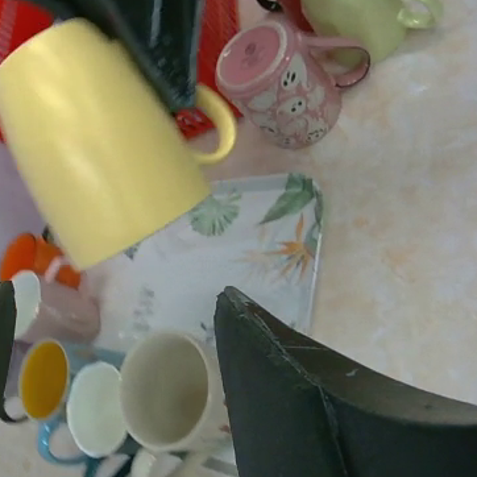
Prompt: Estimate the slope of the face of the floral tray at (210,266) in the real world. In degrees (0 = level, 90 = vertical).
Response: 0 degrees.

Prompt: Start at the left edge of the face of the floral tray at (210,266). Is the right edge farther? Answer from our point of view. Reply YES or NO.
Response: NO

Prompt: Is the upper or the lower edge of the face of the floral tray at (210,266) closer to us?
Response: The lower edge.

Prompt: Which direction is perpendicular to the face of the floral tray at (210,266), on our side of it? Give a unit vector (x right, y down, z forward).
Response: (-0.50, -0.34, -0.80)

